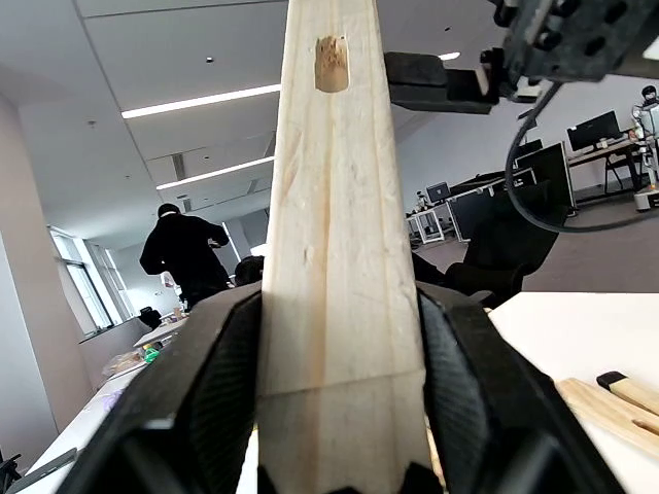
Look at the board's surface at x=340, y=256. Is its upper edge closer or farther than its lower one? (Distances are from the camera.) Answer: Farther.
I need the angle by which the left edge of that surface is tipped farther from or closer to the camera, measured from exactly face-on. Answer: Farther from the camera by 3°.
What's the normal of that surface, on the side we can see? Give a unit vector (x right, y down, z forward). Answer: (-0.09, -0.45, -0.89)
